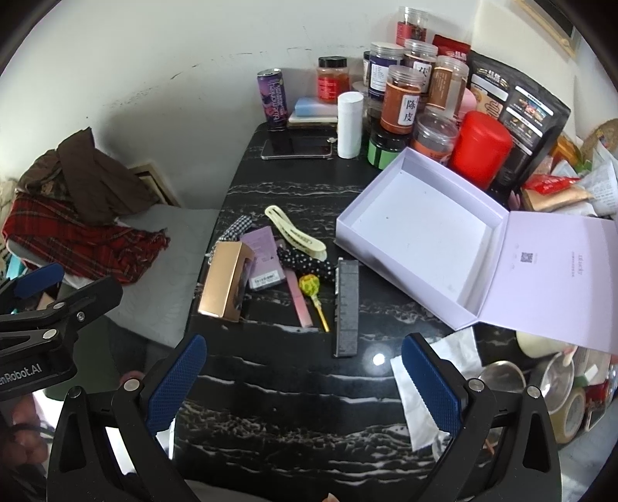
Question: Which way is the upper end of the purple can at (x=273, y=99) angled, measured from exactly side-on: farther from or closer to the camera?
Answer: Closer to the camera.

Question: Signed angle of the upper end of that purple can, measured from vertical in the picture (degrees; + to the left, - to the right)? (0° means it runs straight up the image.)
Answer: 11

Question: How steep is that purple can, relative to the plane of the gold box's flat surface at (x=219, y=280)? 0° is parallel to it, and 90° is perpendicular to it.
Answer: 78 deg.

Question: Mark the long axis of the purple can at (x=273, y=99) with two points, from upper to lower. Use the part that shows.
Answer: (x=267, y=69) and (x=279, y=129)

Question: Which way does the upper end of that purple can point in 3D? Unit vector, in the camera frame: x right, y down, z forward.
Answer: x=-0.08, y=-0.51, z=-0.86

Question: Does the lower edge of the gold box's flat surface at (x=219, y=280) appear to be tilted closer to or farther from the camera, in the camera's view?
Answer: Closer to the camera.

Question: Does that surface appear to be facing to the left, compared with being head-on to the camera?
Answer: Yes.

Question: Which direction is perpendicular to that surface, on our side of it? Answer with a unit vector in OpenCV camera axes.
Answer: x=-0.26, y=-0.41, z=-0.87

